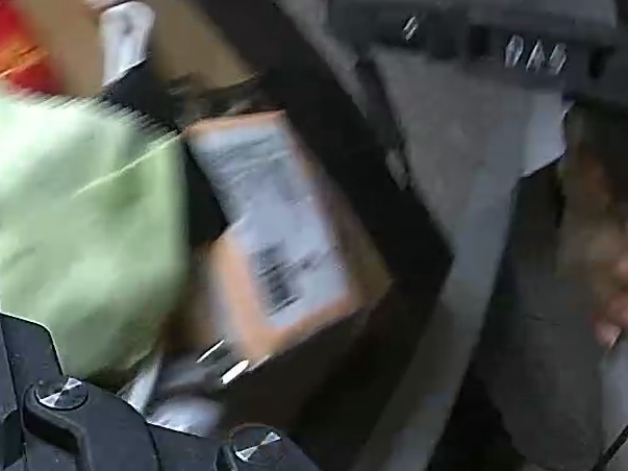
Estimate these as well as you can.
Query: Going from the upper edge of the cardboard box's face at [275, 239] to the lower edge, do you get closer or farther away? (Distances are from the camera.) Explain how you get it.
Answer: Normal (right, down, forward): x=0.72, y=-0.34, z=-0.60
Result: closer
